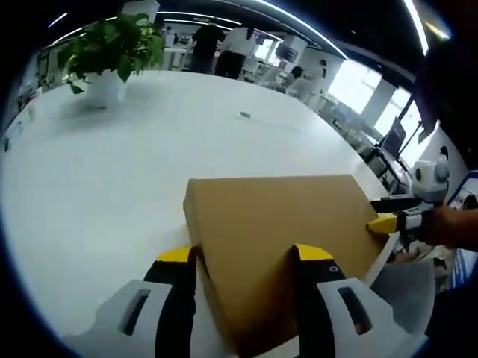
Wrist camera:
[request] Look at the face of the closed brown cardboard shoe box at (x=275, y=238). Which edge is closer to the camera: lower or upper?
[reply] lower
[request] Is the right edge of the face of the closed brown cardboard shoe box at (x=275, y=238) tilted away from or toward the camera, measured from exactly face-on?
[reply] away
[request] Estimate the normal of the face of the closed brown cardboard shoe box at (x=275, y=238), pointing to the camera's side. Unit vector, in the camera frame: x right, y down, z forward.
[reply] (0.31, -0.61, -0.73)
